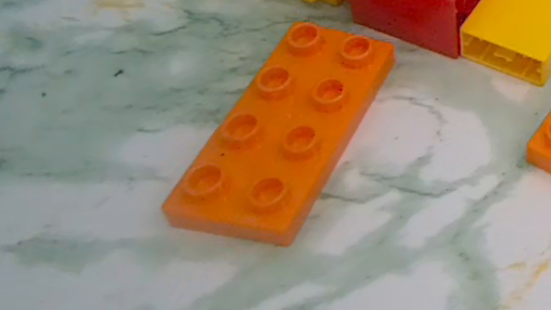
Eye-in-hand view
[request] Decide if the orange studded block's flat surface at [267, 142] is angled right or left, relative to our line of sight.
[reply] left
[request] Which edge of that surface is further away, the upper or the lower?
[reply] upper
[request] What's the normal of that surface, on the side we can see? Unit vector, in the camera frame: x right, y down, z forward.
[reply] x=-0.21, y=-0.51, z=-0.83
